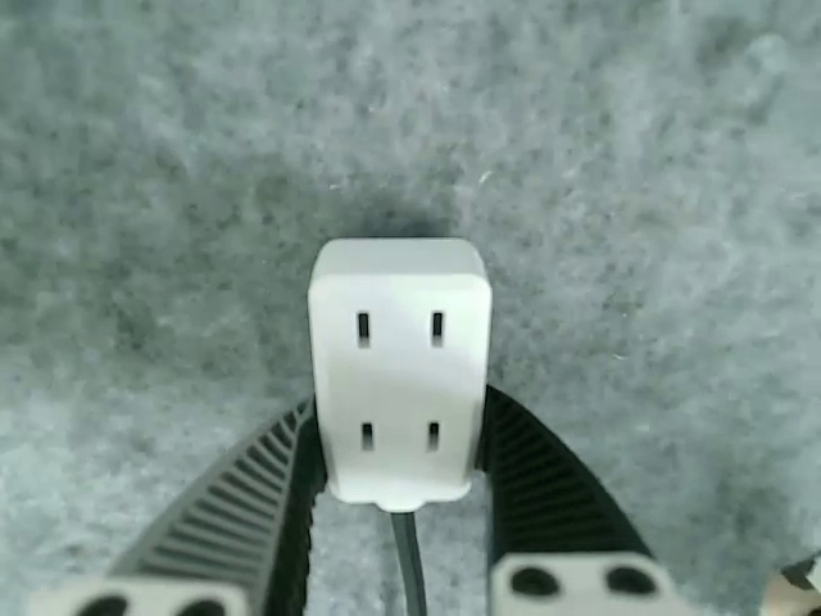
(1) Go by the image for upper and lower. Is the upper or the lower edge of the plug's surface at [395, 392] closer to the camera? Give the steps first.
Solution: Normal (right, down, forward): [0.04, 0.46, -0.89]
Result: Upper
